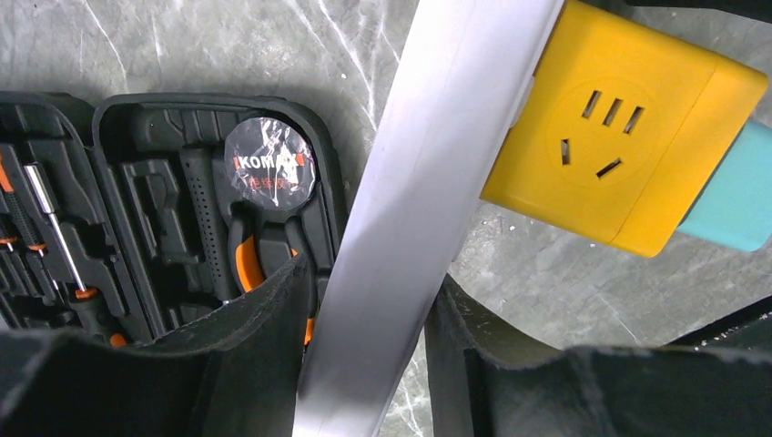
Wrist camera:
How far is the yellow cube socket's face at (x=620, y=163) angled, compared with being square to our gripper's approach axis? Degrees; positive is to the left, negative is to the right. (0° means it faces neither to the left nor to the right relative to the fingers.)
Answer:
7
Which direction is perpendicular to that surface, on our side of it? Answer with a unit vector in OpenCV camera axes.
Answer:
(-0.10, 0.34, -0.93)
